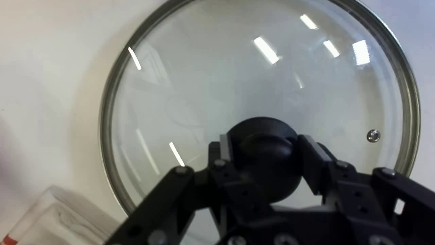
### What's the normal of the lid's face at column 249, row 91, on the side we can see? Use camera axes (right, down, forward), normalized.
x=-0.03, y=0.22, z=-0.98

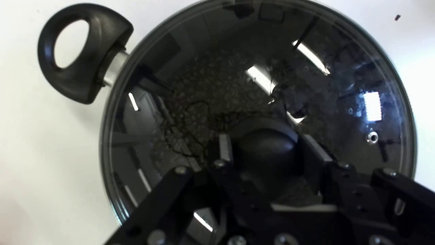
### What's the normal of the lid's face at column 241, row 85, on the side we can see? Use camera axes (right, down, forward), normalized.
x=0.00, y=-0.05, z=-1.00

